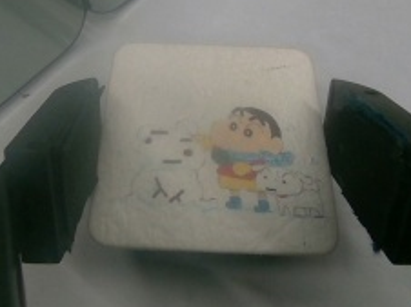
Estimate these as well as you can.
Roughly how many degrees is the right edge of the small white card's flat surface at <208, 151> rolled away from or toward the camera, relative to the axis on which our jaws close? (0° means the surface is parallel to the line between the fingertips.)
1 degree toward
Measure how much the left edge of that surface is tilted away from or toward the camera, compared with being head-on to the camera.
3 degrees toward
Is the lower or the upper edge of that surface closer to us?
Lower
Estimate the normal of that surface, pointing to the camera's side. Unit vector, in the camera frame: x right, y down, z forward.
x=0.04, y=-0.34, z=-0.94
